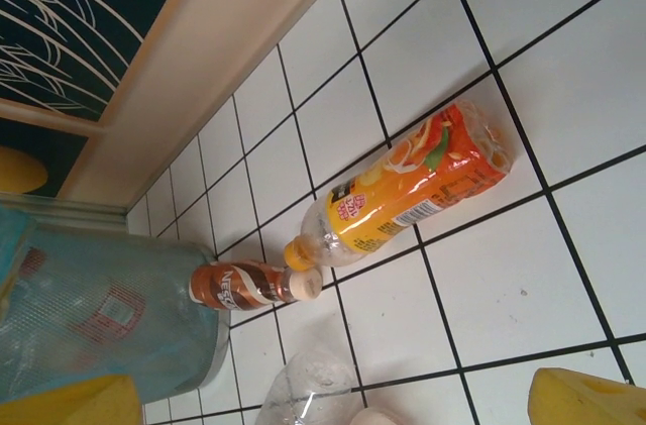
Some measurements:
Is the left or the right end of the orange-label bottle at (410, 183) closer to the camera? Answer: Right.
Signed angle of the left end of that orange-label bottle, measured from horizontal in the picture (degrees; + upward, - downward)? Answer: -32
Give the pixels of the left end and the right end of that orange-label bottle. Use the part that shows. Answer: (333, 230) and (495, 130)
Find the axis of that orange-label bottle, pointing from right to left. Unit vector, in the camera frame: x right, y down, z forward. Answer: [-0.67, 0.45, 0.59]
